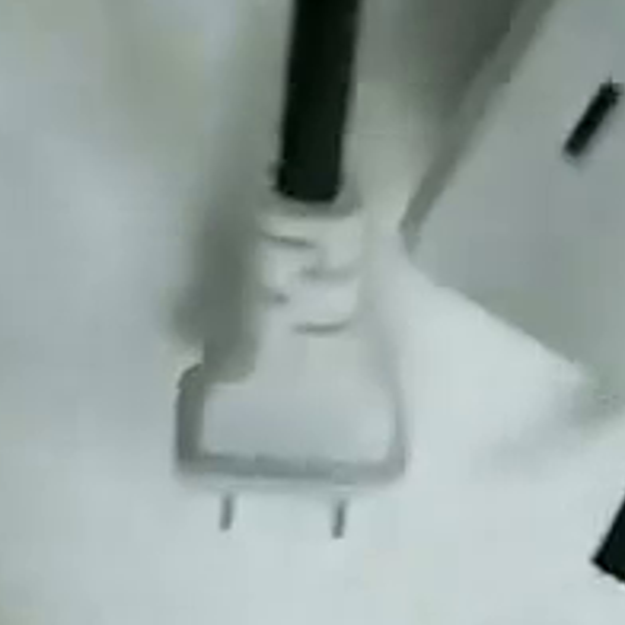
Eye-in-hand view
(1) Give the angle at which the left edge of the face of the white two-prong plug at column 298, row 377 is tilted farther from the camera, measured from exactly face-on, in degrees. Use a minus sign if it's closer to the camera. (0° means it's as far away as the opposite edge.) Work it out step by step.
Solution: Normal (right, down, forward): [-0.08, 0.45, -0.89]
Result: 6
